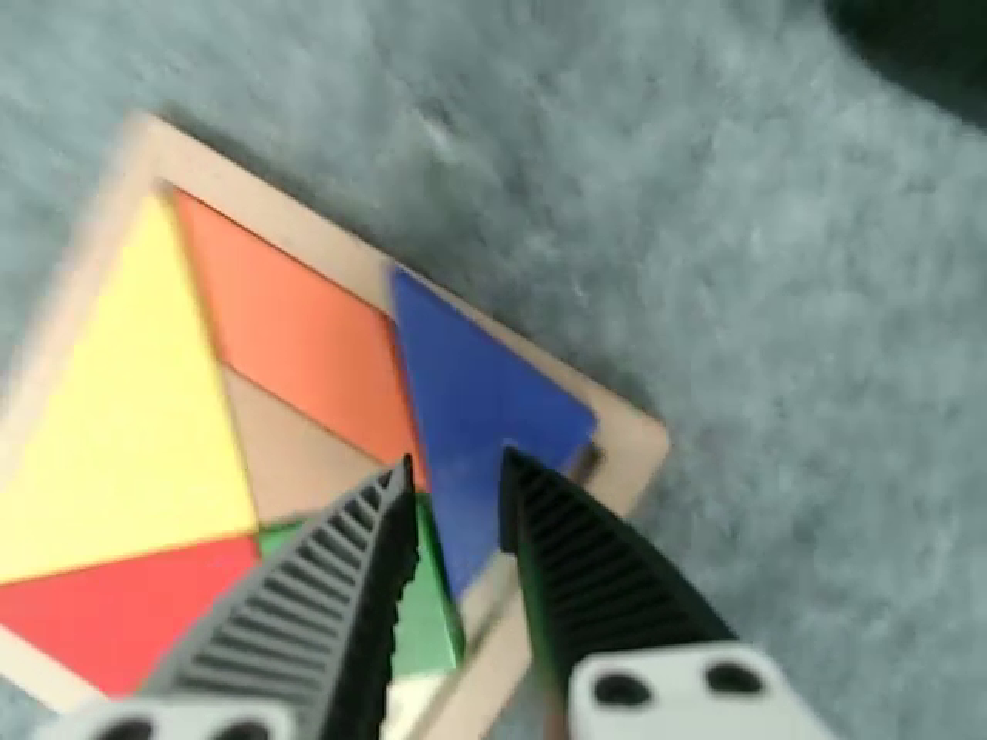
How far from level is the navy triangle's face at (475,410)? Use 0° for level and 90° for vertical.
10 degrees
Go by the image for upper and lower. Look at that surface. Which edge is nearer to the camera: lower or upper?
Upper
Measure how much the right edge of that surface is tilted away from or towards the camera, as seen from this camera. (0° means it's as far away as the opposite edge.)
Towards by 6 degrees
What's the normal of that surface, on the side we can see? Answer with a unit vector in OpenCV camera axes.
(-0.07, 0.27, -0.96)
